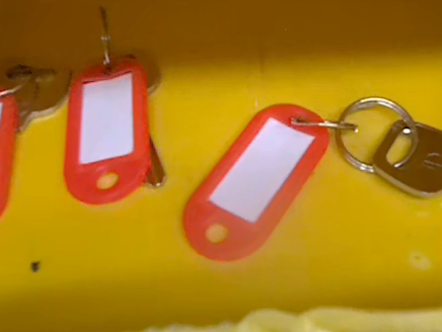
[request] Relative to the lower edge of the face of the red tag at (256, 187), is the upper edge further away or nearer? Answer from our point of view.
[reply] further away
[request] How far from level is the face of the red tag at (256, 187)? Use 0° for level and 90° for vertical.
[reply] 5 degrees
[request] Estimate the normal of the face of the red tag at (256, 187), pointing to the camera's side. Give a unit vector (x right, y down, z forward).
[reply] x=-0.03, y=-0.62, z=-0.79
